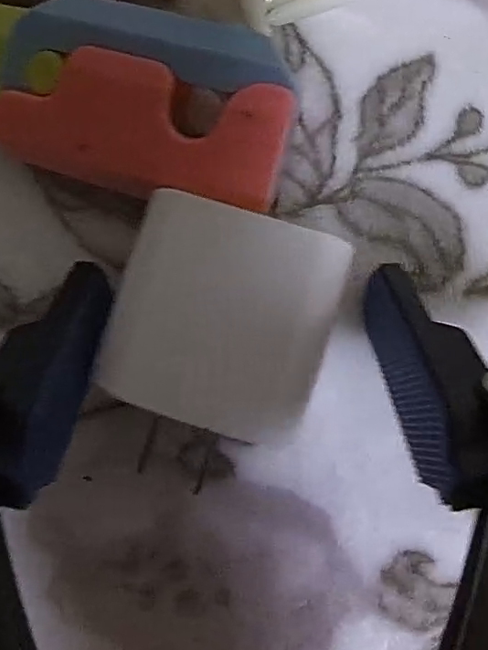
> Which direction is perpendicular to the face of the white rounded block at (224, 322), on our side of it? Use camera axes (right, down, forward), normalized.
x=0.02, y=0.09, z=-1.00
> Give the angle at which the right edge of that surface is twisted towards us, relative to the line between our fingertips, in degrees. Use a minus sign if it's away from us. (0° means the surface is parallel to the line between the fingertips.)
0
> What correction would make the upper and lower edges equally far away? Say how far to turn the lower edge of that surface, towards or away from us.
turn it towards us by 5 degrees
